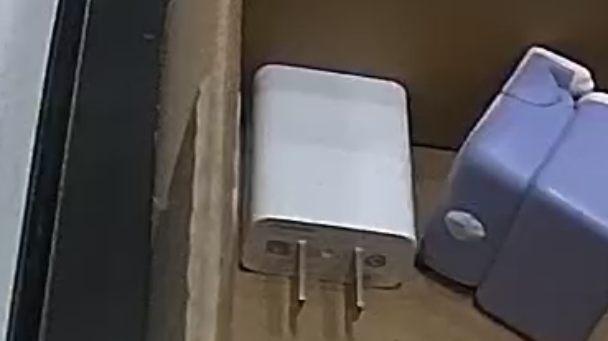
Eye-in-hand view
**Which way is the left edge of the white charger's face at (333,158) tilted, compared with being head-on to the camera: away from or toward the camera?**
toward

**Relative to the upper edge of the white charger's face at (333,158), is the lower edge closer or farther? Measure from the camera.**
closer

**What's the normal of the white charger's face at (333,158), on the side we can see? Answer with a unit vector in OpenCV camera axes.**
(0.14, -0.61, -0.78)

